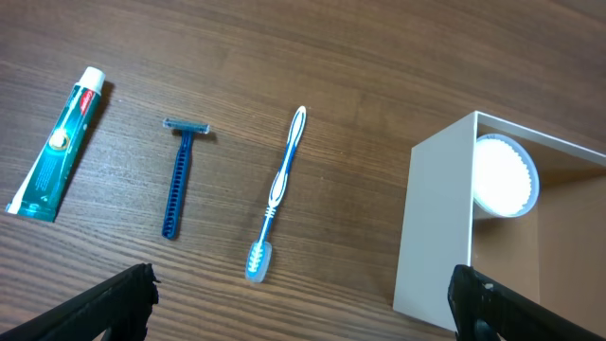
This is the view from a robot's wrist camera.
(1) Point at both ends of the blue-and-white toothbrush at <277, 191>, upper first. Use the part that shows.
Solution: <303, 106> and <250, 281>
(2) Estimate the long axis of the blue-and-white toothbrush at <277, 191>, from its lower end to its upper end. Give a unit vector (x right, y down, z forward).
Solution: x=0.24, y=-0.88, z=0.41
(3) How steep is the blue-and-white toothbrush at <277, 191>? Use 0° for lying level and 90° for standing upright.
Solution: 6 degrees
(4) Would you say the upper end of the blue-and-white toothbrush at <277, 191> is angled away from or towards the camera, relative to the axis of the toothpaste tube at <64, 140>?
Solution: away from the camera
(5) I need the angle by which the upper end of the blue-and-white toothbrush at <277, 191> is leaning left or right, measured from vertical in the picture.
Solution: 17 degrees right
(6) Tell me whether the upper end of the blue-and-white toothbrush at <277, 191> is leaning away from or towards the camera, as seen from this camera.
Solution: away from the camera
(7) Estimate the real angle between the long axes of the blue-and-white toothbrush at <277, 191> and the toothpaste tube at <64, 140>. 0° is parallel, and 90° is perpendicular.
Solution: 12 degrees
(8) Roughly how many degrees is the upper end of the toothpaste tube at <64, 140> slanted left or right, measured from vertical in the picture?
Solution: 25 degrees right
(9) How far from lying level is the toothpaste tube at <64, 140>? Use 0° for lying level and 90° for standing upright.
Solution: 6 degrees
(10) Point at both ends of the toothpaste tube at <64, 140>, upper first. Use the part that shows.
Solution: <98, 70> and <28, 217>
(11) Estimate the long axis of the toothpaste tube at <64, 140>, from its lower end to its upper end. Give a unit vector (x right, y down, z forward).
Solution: x=0.28, y=-0.94, z=0.21
